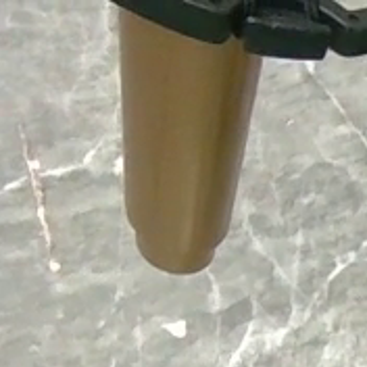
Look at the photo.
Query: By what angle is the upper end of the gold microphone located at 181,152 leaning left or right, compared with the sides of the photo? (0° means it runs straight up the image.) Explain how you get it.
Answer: Ends: upper 196,26; lower 168,272
Result: Right by 7°
